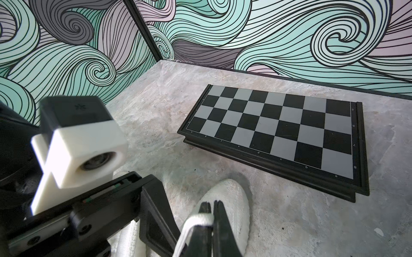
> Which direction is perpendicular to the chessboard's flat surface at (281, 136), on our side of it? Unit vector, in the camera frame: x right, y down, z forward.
x=-0.27, y=-0.59, z=-0.76
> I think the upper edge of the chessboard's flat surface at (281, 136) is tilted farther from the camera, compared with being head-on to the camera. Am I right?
Yes.
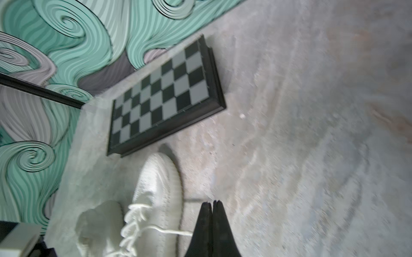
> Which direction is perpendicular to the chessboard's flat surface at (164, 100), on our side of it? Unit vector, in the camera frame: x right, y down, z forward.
x=-0.51, y=-0.26, z=-0.82
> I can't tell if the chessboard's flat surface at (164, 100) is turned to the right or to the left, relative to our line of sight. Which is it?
Left.
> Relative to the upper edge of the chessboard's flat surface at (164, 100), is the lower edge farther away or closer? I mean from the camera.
Closer.
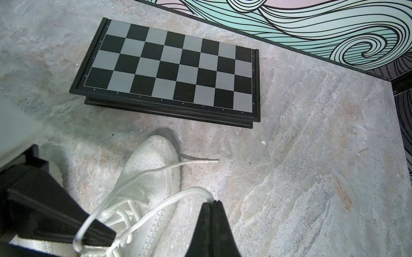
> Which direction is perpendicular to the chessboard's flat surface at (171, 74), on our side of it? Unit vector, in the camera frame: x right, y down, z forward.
x=0.12, y=-0.31, z=-0.94
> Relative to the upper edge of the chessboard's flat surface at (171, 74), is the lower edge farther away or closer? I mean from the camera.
Closer.
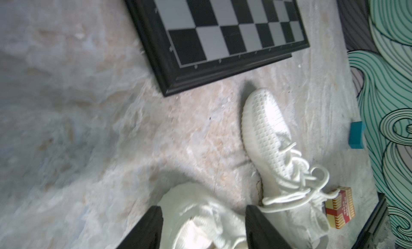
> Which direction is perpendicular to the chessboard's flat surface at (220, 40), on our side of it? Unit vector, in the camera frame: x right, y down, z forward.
x=0.50, y=-0.14, z=-0.85
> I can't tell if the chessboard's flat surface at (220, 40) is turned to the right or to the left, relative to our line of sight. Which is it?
Right.
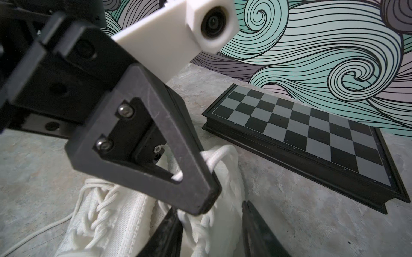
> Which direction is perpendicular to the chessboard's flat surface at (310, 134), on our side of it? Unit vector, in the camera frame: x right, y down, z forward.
x=0.02, y=-0.74, z=-0.67
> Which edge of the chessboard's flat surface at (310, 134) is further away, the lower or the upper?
Upper.
